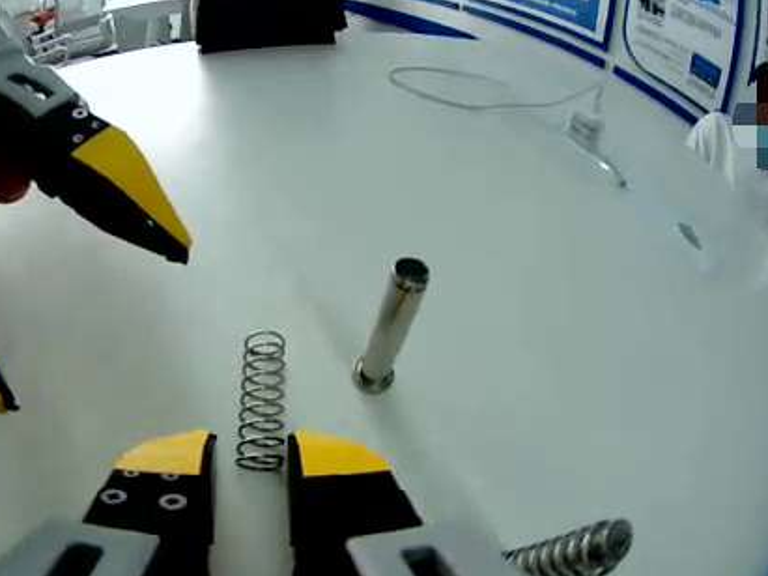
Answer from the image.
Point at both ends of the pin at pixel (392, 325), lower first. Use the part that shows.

(367, 391) and (415, 258)

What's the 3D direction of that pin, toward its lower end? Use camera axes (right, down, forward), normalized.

(-0.19, 0.67, 0.71)

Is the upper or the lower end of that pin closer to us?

The upper end

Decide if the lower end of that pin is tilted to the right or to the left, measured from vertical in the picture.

To the left

